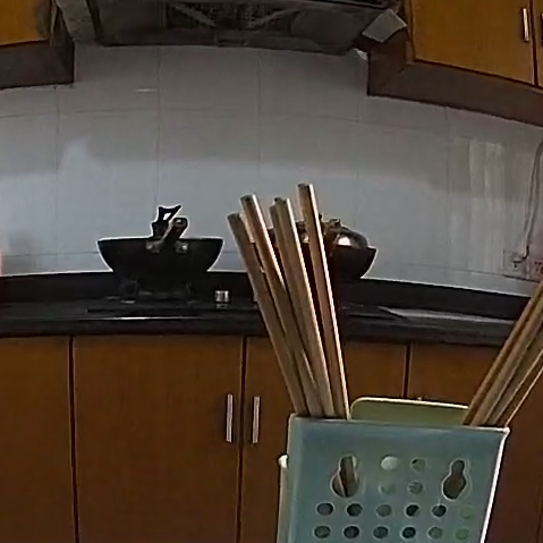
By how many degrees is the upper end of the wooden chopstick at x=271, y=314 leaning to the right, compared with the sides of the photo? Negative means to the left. -19
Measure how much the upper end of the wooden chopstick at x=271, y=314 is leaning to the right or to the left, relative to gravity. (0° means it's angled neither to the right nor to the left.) 20 degrees to the left
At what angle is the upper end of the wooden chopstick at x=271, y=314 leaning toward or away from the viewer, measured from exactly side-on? 23 degrees toward the viewer
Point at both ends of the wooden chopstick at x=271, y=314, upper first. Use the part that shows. x=235, y=213 and x=304, y=416
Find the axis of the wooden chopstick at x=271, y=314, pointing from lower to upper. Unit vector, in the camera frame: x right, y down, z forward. x=-0.29, y=-0.90, z=-0.32
